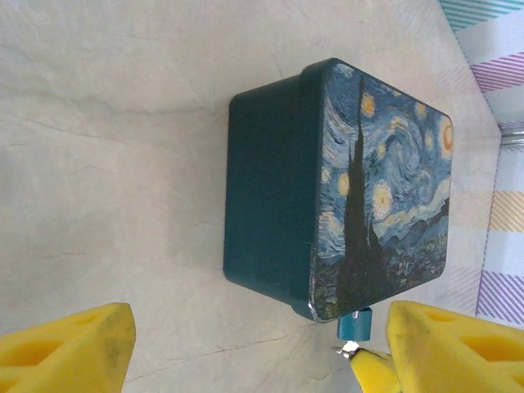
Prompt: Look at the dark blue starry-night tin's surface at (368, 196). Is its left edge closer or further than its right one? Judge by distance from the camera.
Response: Closer

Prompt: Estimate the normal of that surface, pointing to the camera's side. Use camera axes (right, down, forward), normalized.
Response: x=0.67, y=0.04, z=-0.74

